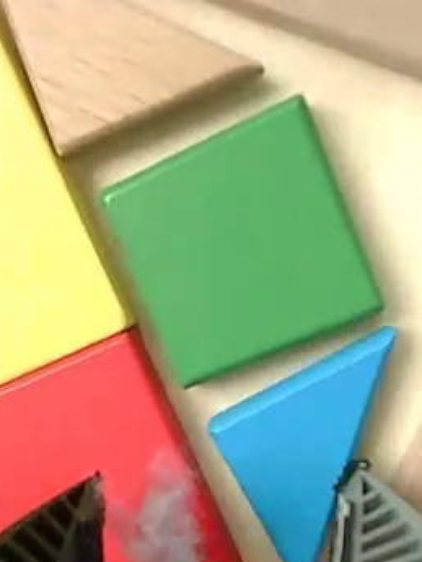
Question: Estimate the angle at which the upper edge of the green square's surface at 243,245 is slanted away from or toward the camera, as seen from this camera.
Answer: 1° toward the camera

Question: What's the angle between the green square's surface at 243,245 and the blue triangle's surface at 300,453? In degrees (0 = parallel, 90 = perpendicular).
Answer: 1°

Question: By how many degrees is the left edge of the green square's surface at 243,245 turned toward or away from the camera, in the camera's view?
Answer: 3° away from the camera

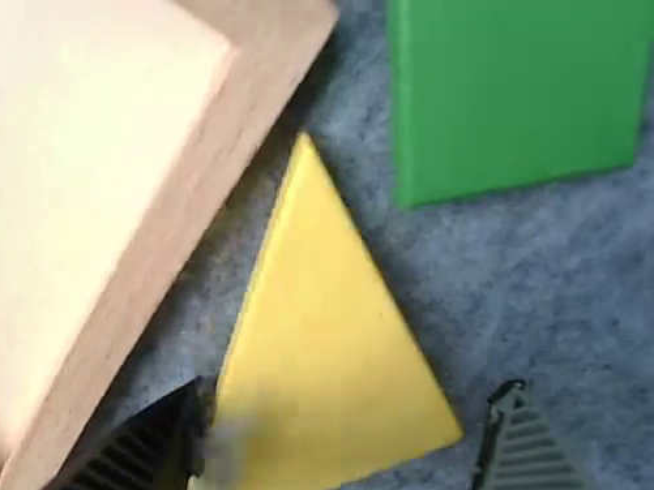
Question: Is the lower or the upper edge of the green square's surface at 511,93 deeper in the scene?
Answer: The lower edge

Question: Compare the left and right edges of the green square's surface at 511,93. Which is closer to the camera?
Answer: The left edge

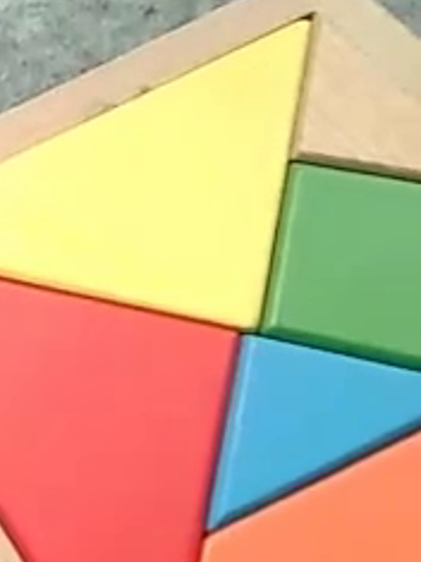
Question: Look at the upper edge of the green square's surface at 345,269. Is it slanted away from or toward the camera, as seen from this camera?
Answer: Away from the camera

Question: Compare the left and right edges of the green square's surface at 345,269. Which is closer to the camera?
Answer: The left edge

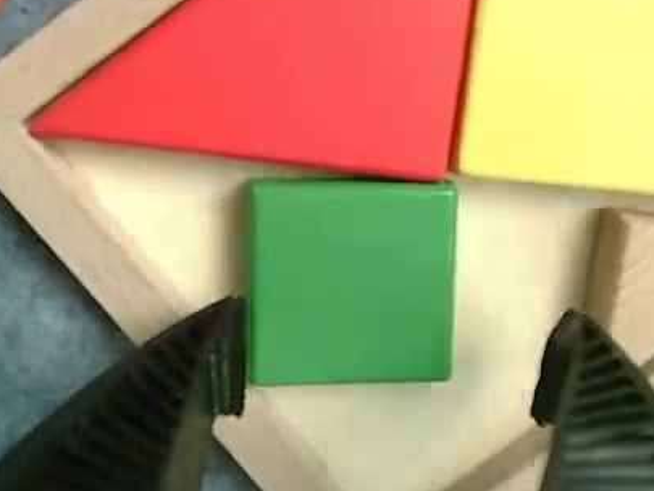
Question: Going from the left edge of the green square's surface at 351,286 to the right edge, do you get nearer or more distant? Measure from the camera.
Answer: More distant

